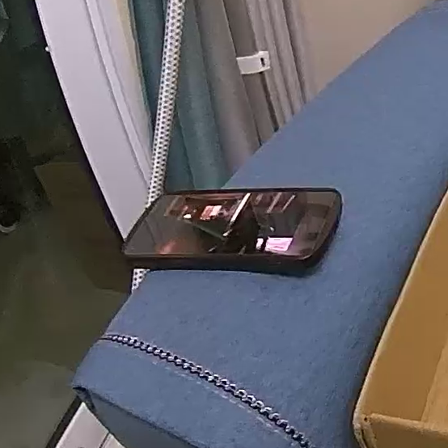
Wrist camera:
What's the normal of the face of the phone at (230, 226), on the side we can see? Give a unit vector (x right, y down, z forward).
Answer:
[-0.28, -0.78, -0.56]
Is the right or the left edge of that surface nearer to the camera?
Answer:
Right.
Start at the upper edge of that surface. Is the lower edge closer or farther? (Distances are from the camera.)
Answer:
Closer.
